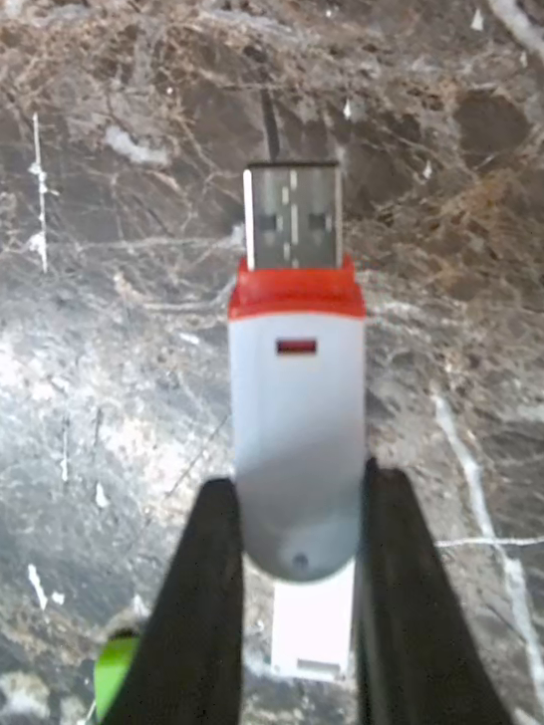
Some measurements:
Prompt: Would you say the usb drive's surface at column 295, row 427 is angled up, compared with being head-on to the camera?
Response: no

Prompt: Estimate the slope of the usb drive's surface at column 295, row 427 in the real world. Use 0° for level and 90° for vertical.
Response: 9 degrees

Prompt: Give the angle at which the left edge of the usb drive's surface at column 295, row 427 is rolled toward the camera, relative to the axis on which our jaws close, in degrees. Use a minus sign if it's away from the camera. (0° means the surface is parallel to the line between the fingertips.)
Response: 0

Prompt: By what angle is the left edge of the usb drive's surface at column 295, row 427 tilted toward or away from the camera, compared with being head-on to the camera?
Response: 1 degree away

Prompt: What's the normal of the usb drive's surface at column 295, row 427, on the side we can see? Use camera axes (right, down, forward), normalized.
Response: (-0.04, 0.49, -0.87)

